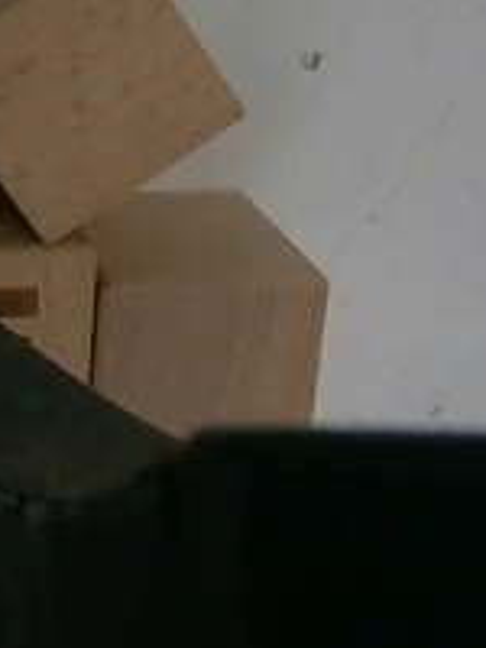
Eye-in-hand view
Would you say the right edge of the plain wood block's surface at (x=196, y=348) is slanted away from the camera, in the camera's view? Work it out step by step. Normal (right, down, forward): (0.38, 0.44, -0.81)
Result: Yes.
